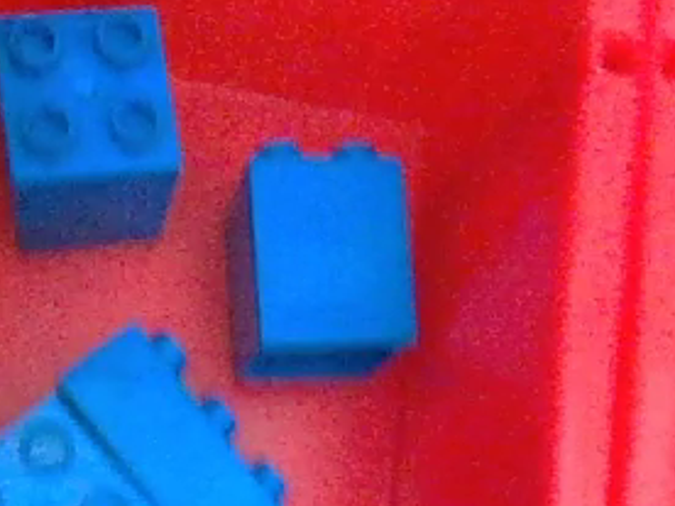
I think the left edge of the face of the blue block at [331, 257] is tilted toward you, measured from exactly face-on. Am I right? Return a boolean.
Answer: True
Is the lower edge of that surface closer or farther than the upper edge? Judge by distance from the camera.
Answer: Closer
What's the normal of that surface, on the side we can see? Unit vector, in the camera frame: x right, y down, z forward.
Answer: [0.25, -0.32, -0.91]
